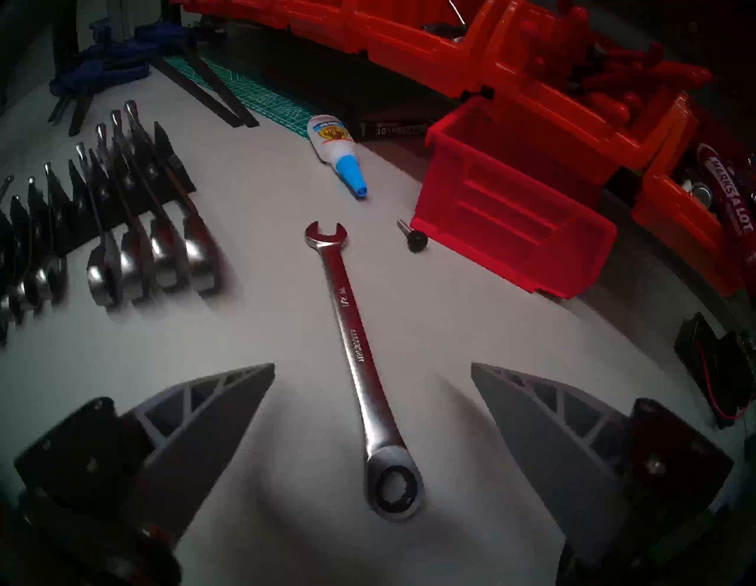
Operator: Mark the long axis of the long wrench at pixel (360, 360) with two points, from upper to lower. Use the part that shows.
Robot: (322, 219) and (407, 518)
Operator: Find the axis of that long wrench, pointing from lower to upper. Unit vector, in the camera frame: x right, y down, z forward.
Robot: [-0.29, -0.82, 0.50]
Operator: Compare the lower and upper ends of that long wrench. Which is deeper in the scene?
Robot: Upper.
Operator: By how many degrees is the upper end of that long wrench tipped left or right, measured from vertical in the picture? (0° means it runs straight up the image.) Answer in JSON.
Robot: {"direction": "left", "degrees": 16}
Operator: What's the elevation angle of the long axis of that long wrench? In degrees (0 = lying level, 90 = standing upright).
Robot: 0°.
